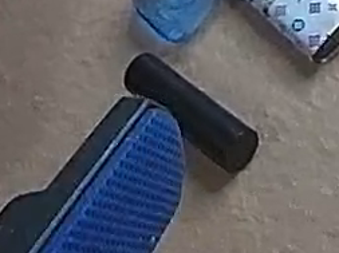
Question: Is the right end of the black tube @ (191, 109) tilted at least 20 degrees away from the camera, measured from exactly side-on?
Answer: No

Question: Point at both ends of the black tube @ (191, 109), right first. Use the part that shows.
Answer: (251, 159) and (133, 58)

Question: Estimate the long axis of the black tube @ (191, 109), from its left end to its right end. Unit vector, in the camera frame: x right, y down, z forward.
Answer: x=0.65, y=0.57, z=-0.51

